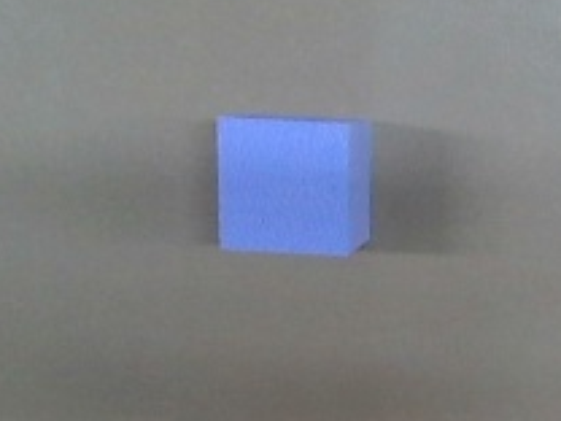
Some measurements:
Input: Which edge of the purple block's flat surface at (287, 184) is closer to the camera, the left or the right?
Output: the right edge
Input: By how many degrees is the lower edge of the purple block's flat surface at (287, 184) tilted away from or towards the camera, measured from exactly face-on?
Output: 6° away from the camera
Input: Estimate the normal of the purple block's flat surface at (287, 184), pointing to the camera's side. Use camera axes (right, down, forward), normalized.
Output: (-0.25, 0.12, -0.96)
